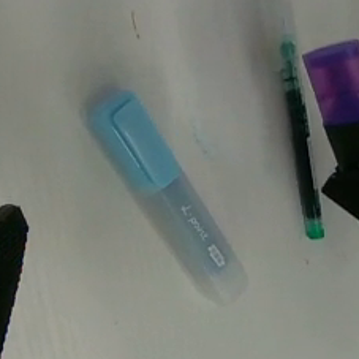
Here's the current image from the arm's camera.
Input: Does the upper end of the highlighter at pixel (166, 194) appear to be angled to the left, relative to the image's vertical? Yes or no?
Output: Yes
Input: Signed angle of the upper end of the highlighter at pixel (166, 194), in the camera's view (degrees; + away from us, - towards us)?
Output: -29
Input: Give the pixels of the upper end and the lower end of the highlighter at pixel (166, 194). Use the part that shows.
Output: (99, 95) and (235, 295)
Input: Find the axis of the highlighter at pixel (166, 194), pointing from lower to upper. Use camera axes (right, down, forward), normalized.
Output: x=-0.49, y=-0.75, z=-0.45
